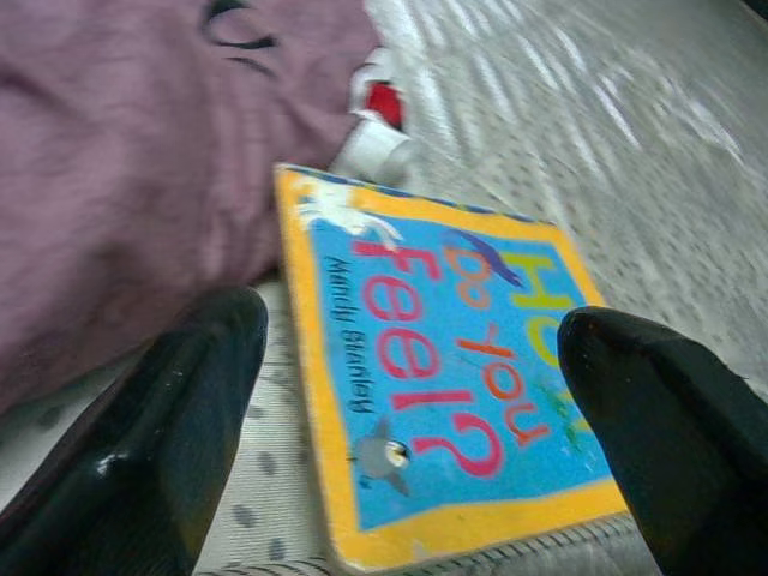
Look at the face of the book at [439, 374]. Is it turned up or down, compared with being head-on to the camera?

Up.

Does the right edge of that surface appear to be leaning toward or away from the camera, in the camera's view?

Away.

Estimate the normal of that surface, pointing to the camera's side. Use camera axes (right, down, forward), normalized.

(0.43, -0.57, -0.70)

